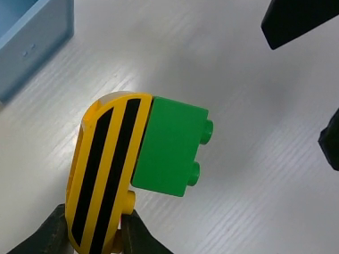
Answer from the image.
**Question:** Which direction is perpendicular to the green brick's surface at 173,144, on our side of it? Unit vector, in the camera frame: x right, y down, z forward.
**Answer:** [0.21, 0.08, -0.97]

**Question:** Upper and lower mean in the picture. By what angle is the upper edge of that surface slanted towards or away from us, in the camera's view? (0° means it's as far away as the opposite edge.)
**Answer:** 8 deg towards

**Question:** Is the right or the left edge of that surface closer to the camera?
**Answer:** Left

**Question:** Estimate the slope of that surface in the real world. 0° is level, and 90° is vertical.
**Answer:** 12 deg

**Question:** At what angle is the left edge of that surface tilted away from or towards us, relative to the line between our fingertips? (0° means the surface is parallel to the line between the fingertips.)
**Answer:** 3 deg towards

